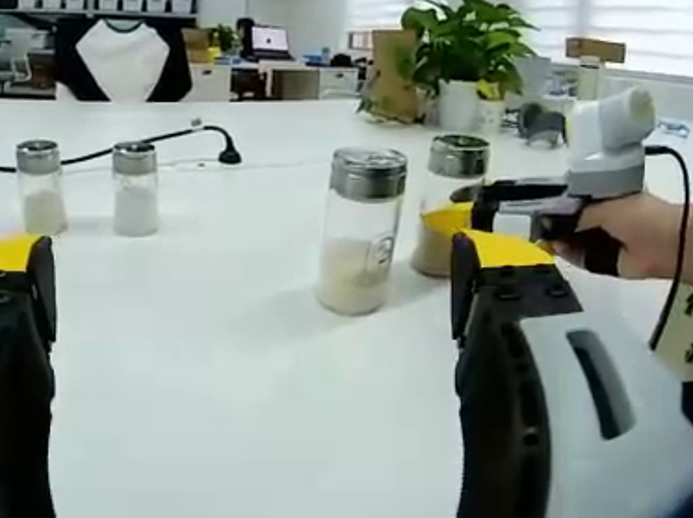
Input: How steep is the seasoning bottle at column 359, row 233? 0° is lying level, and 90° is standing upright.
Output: 87°
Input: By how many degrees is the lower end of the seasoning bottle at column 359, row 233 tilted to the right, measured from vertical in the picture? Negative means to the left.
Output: -6
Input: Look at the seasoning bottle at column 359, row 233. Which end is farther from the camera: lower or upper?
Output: lower
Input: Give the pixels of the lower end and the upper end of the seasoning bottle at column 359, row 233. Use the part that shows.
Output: column 349, row 315 and column 365, row 150
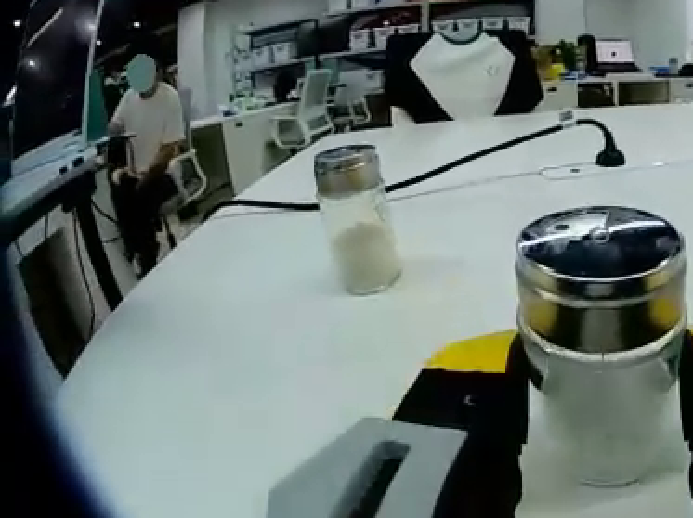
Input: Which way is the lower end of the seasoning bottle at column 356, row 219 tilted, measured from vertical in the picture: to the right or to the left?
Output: right
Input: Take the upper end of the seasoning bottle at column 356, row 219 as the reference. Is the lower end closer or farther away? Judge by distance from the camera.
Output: farther away
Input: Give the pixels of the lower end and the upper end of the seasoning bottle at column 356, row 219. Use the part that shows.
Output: column 375, row 291 and column 343, row 145
